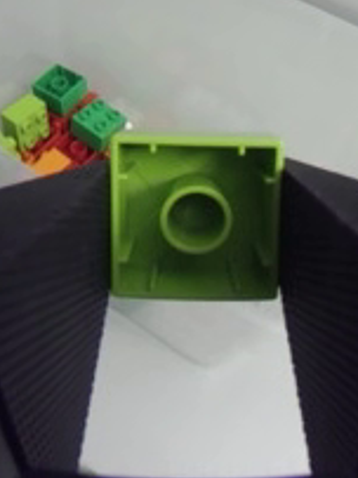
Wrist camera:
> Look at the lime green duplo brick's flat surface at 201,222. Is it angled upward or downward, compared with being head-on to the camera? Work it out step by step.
Normal (right, down, forward): [-0.03, 0.32, -0.95]
Result: Down.
